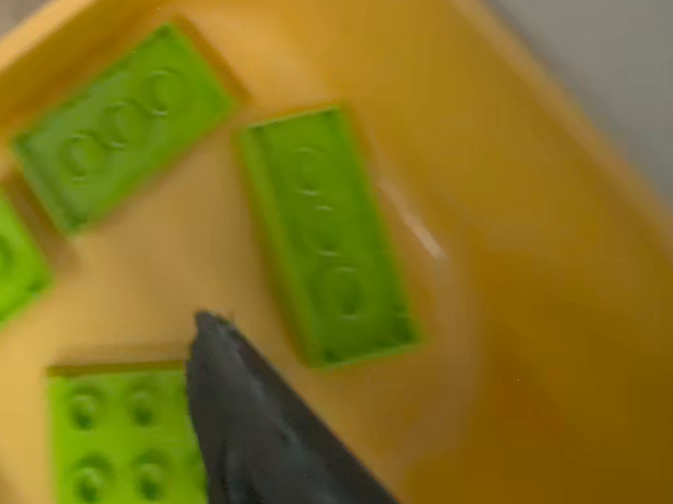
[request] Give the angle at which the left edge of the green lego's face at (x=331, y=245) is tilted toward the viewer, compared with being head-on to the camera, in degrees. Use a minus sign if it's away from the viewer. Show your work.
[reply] Normal (right, down, forward): x=0.44, y=0.03, z=-0.90
Result: 26
